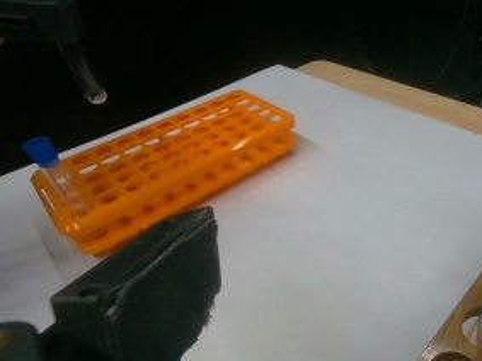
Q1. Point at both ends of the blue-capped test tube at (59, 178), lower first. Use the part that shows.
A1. (82, 215) and (34, 138)

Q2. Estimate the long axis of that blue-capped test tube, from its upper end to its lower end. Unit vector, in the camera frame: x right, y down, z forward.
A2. [0.09, 0.72, 0.69]

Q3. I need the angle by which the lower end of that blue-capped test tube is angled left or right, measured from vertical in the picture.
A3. 32 degrees right

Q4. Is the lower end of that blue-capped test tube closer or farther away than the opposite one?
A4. farther away

